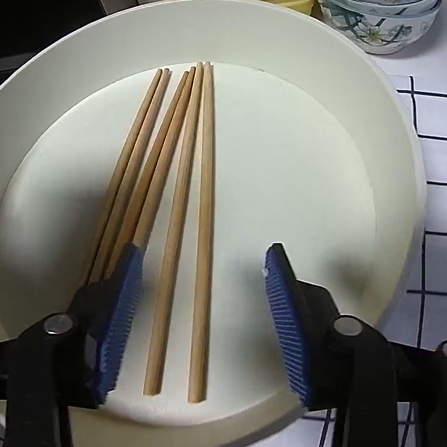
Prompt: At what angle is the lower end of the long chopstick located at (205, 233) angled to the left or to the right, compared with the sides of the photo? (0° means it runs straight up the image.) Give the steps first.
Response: Ends: lower (198, 402); upper (210, 62)
Result: Left by 2 degrees.

